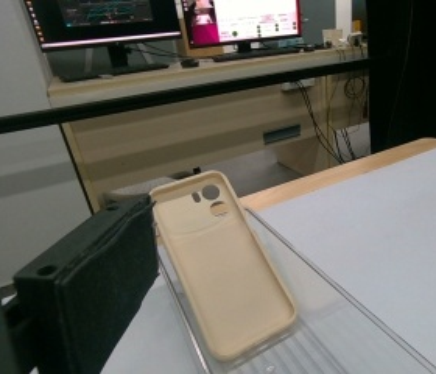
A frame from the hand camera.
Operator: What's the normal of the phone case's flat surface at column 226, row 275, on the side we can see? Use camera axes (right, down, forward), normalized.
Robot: [0.00, -0.55, -0.83]
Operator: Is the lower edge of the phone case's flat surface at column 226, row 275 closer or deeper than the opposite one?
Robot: closer
